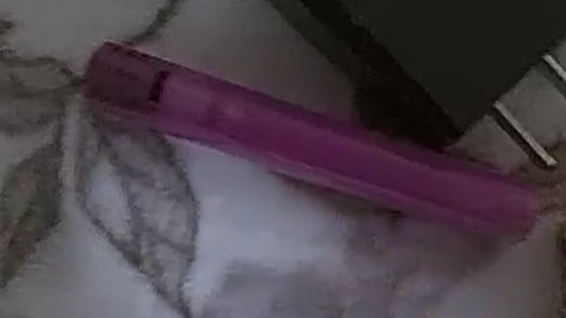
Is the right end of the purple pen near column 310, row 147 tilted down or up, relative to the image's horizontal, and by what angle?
19° down.
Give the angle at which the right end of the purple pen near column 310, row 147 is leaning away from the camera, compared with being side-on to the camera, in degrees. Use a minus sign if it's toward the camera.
2
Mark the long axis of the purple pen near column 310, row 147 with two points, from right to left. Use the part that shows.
column 536, row 221 and column 87, row 68
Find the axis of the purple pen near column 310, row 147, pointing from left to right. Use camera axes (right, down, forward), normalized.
[0.95, 0.32, 0.00]
